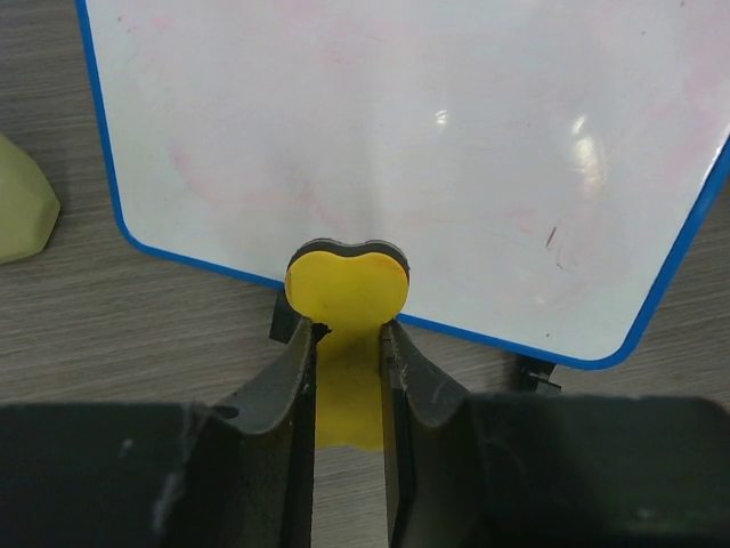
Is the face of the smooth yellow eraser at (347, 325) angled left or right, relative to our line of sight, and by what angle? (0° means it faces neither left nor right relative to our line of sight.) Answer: Left by 3 degrees
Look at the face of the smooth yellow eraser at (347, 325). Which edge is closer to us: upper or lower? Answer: The upper edge
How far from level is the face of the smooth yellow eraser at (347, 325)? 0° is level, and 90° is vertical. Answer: 30 degrees
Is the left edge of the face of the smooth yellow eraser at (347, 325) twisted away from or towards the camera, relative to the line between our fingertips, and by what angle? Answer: Away from the camera by 1 degree
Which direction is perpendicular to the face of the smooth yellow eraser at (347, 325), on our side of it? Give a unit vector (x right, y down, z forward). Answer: x=-0.01, y=0.26, z=-0.97
